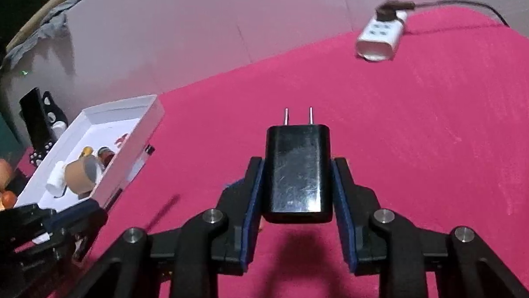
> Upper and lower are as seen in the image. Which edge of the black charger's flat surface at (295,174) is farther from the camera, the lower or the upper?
Upper
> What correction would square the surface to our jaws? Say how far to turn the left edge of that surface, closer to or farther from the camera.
Turn it 5° closer to the camera
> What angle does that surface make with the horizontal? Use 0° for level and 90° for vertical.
19°
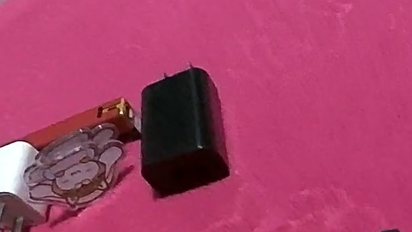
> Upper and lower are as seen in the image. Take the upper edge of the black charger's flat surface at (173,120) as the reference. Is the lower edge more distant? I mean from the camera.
No
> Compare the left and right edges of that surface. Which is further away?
Left
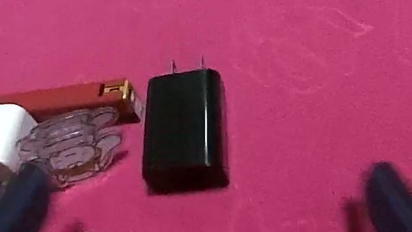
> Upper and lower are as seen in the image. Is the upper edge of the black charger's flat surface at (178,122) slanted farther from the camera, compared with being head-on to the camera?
Yes
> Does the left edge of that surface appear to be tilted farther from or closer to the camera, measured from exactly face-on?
Farther
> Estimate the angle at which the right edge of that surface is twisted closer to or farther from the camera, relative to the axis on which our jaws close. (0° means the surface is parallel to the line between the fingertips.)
14° closer
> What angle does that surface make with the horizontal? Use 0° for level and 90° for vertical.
2°
